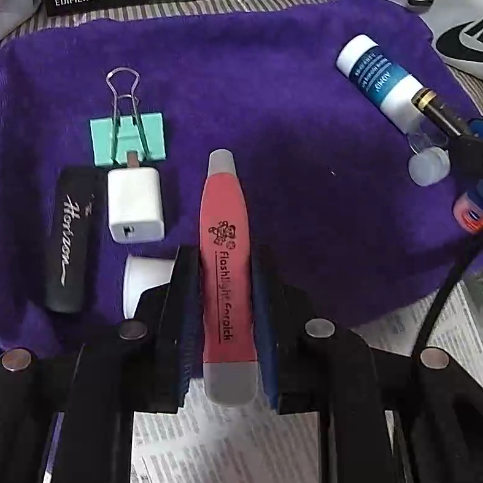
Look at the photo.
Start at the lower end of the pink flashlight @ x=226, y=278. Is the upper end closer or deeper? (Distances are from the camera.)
Deeper.

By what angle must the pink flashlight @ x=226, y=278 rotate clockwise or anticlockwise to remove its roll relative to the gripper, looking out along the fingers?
Turn it 4° clockwise.

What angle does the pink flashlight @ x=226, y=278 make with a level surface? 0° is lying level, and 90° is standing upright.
5°.

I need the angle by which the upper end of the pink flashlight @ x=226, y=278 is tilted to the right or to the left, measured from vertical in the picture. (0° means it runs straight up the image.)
3° to the left.

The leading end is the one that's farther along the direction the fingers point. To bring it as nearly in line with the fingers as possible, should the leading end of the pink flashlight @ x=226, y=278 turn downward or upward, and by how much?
Turn it 48° downward.

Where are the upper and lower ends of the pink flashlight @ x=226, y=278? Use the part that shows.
x=219, y=149 and x=233, y=405

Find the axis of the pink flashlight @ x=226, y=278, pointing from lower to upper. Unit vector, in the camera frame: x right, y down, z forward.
[-0.07, -0.97, 0.24]

